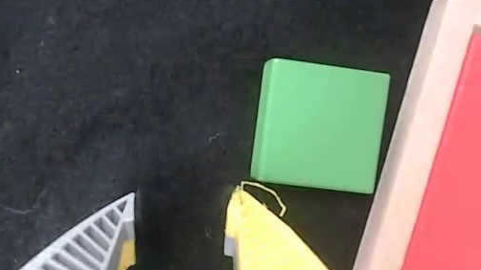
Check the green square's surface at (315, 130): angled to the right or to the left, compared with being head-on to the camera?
Right
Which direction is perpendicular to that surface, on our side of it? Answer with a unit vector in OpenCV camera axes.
[0.23, 0.03, -0.97]
